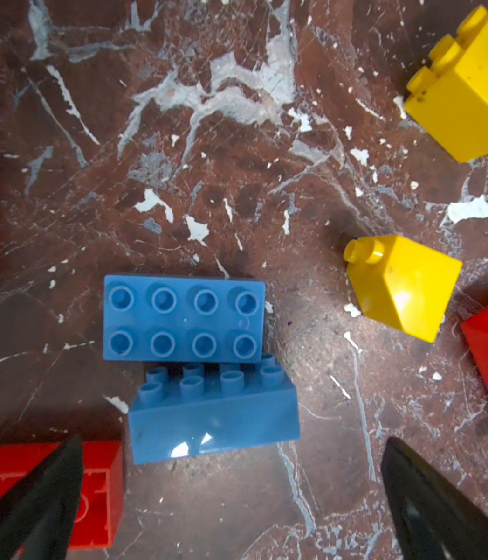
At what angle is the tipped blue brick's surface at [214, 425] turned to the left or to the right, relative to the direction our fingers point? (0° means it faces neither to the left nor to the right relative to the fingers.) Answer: To the right by 5 degrees
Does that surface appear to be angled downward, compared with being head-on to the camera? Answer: Yep
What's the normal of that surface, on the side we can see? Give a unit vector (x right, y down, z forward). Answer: [0.14, 0.08, -0.99]
